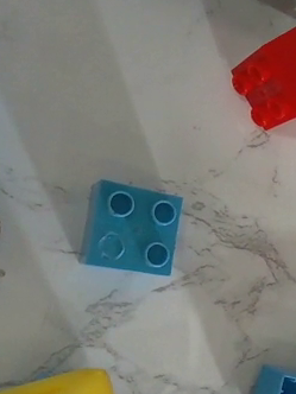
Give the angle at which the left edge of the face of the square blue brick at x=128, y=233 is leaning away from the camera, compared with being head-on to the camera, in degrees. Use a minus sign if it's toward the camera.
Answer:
-11
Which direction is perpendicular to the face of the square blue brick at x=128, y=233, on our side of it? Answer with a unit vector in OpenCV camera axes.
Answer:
[0.24, -0.08, -0.97]
